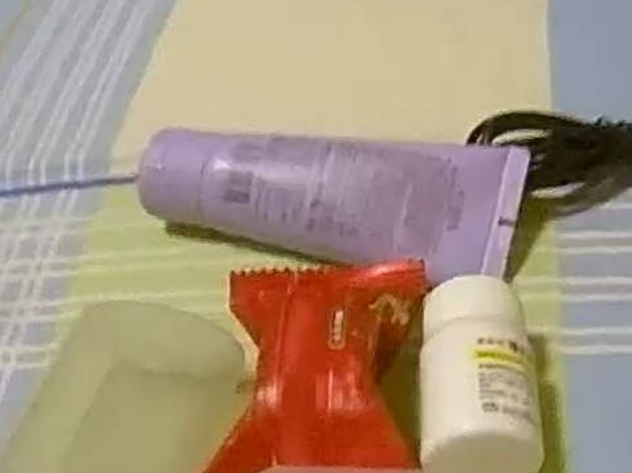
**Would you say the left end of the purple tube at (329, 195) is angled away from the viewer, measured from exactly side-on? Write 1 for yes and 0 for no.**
1

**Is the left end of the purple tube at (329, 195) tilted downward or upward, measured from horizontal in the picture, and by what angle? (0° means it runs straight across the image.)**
7° up

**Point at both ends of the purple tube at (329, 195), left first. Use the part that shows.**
(137, 175) and (520, 221)

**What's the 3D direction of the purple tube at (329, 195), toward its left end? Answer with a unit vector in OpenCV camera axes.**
x=-0.96, y=-0.13, z=0.24

